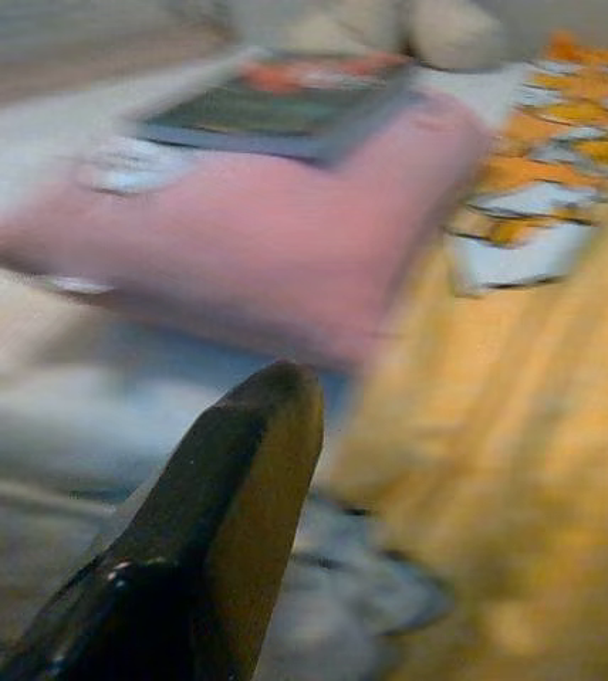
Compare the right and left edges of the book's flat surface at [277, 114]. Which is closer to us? The right edge
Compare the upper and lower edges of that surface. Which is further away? The upper edge
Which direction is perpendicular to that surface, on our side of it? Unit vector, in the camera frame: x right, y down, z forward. [-0.17, -0.74, -0.65]
